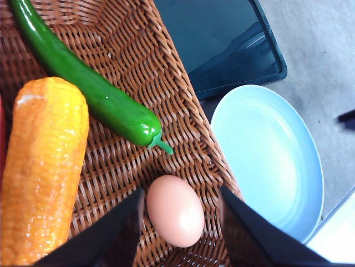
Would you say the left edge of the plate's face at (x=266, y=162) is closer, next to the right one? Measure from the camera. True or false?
true

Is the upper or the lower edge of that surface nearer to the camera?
the lower edge

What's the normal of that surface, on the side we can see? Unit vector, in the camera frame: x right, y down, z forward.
[0.48, -0.26, -0.83]

